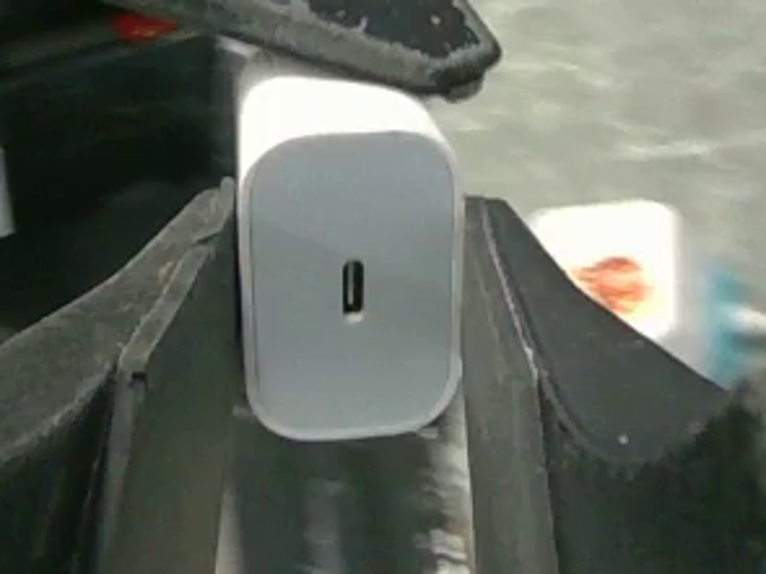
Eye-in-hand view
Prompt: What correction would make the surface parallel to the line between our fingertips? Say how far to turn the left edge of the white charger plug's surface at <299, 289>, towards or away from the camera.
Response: Turn it 13° away from the camera.

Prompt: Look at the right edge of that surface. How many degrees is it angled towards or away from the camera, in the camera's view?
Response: 9° away.

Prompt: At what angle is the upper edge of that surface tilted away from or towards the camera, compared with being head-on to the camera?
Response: 26° towards.

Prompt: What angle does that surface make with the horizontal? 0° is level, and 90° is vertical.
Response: 62°.

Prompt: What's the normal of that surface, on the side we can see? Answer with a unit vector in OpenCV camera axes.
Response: x=0.21, y=0.43, z=-0.88

